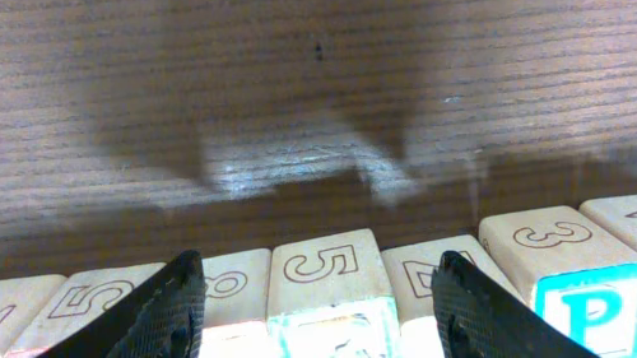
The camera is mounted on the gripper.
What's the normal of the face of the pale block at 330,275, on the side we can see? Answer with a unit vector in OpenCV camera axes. [-0.15, -0.92, -0.35]
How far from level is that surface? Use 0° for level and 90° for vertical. 88 deg
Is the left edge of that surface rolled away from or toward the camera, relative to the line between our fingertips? away from the camera
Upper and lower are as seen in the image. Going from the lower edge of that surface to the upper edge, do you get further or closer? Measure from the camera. further
